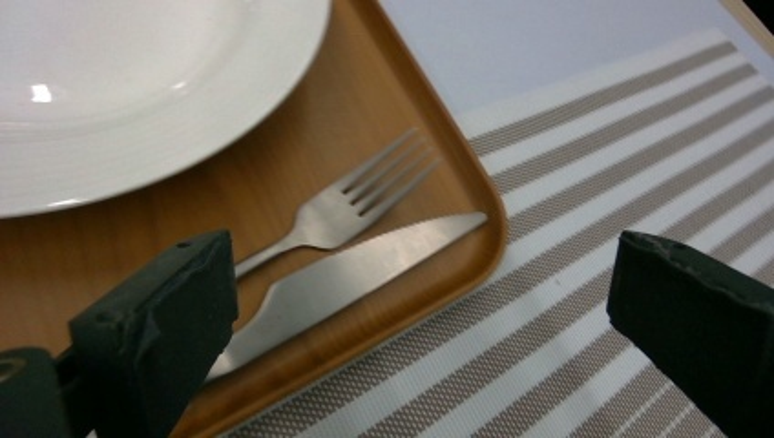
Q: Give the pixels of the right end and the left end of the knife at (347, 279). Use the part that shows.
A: (480, 206) and (198, 360)
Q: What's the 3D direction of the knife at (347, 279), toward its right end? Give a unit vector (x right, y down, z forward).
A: (0.82, -0.41, 0.40)
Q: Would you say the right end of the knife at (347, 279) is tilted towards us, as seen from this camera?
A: no
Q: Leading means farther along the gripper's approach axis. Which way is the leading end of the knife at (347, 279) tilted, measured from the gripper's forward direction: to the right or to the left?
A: to the right
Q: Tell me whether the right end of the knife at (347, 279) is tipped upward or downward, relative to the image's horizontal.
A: upward
